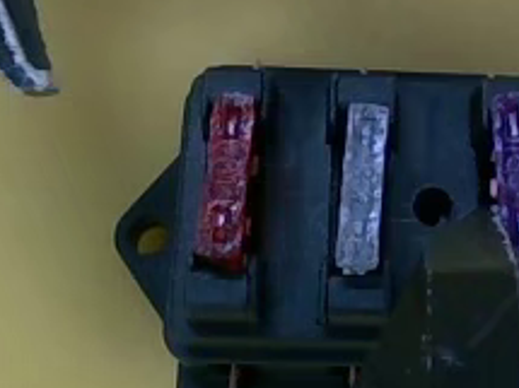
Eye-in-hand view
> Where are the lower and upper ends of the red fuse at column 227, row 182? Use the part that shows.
column 217, row 272 and column 237, row 93
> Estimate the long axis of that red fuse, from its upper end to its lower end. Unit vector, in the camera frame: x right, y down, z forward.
[-0.09, 0.95, -0.30]
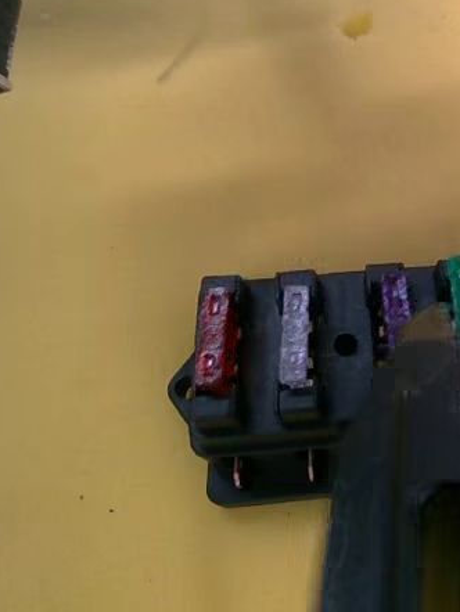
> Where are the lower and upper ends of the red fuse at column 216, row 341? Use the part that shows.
column 217, row 397 and column 215, row 287
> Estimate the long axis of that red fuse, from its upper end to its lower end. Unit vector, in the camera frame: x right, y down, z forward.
[0.03, 0.87, -0.49]
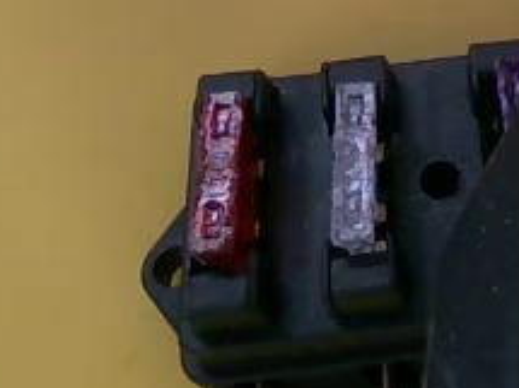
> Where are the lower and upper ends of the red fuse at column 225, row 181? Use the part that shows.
column 221, row 274 and column 228, row 92
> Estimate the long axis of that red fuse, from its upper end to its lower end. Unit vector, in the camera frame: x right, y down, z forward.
[0.01, 0.89, -0.47]
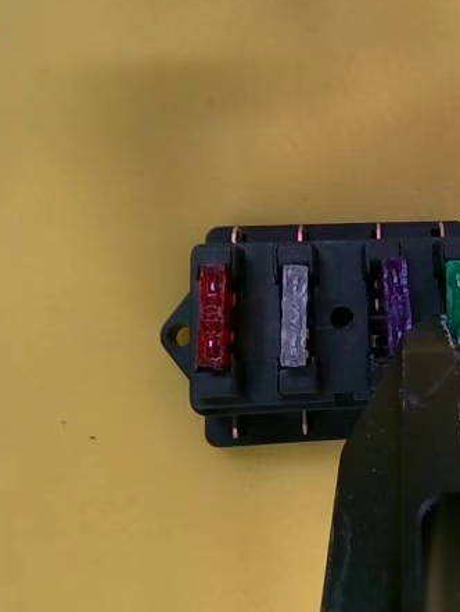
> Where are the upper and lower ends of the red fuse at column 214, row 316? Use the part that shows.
column 216, row 263 and column 213, row 370
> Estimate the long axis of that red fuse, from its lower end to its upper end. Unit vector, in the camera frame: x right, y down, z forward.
[0.01, -0.98, 0.17]
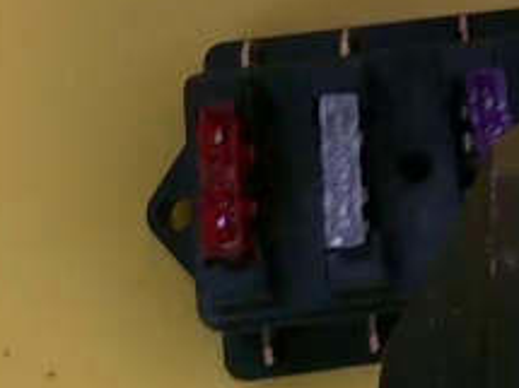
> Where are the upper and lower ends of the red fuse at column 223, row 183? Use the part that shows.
column 218, row 104 and column 228, row 263
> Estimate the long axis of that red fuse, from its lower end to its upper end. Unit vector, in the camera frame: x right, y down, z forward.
[-0.08, -0.98, 0.20]
